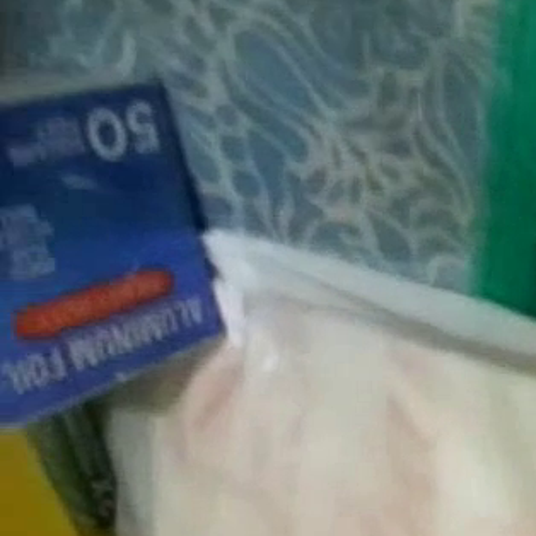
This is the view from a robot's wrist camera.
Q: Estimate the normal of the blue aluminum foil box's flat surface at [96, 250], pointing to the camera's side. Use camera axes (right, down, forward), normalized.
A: [0.68, 0.05, -0.74]
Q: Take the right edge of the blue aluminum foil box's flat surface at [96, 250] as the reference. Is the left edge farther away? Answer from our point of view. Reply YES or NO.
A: NO
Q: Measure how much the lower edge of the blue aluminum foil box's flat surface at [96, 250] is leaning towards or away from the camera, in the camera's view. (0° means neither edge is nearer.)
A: Away by 3°
